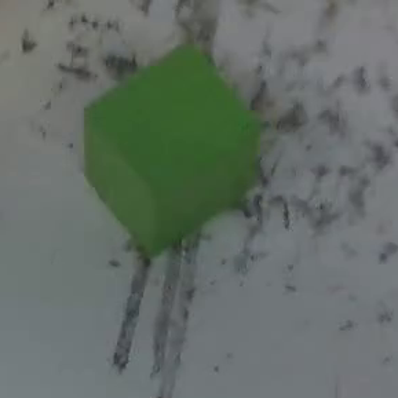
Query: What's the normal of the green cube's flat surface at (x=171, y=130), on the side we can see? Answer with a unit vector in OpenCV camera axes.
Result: (0.03, -0.48, -0.88)
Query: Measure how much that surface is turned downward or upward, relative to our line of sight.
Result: 31 degrees up
